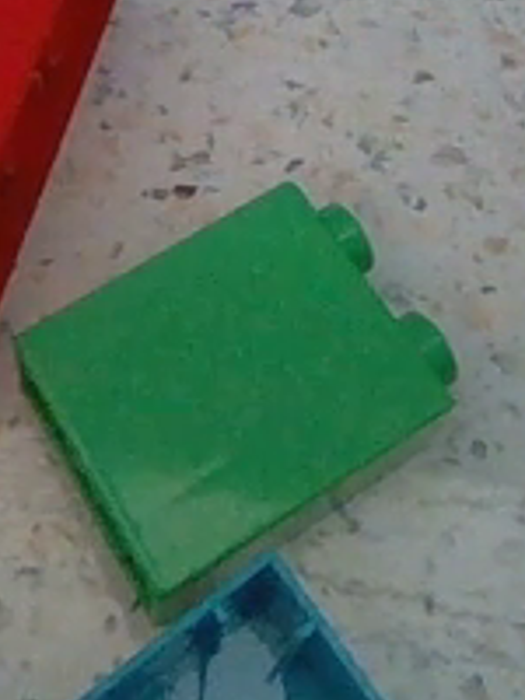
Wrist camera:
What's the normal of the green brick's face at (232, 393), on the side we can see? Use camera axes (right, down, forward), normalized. (0.09, -0.32, -0.94)
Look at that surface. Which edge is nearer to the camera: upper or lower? The lower edge.
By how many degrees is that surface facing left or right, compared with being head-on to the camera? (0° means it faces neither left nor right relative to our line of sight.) Right by 4°.
